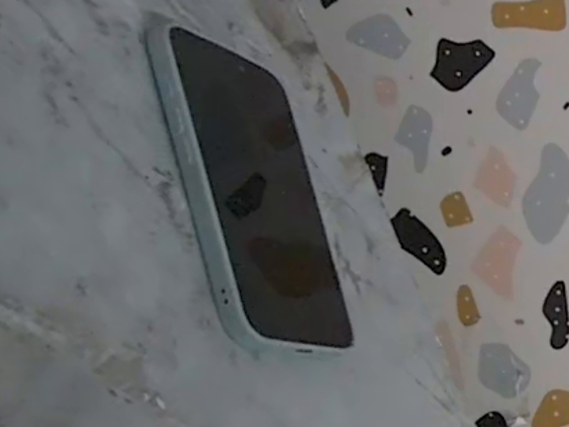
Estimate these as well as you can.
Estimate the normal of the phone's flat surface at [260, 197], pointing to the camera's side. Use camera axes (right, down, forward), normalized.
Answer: [0.75, -0.39, -0.53]
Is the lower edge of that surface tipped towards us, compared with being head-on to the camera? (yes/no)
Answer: Yes
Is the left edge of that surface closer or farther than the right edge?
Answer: Closer
